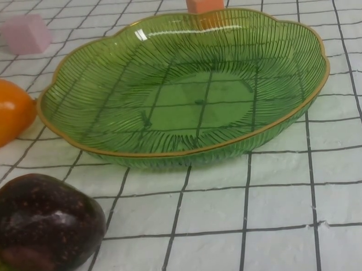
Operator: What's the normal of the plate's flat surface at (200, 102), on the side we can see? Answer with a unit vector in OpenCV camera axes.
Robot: x=-0.22, y=-0.79, z=-0.57
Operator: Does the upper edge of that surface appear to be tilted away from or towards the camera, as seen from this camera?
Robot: Away.
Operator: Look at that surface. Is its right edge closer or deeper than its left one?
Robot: Closer.
